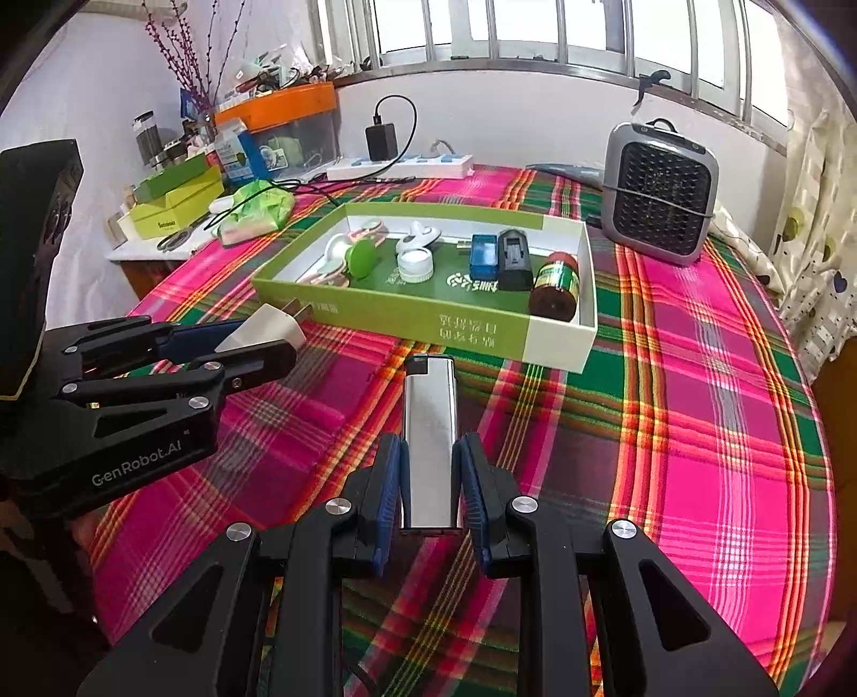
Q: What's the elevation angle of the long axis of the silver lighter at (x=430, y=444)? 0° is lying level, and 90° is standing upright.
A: 7 degrees
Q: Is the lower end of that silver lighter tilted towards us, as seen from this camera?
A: yes
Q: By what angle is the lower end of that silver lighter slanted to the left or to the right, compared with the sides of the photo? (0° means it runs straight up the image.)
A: 0 degrees
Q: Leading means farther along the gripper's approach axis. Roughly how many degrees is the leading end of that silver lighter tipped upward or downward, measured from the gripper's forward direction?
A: up by 39 degrees
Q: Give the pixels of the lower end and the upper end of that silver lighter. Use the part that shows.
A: (x=431, y=533) and (x=430, y=354)
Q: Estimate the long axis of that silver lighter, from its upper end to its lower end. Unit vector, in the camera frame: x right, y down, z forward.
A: [0.00, 0.79, -0.61]
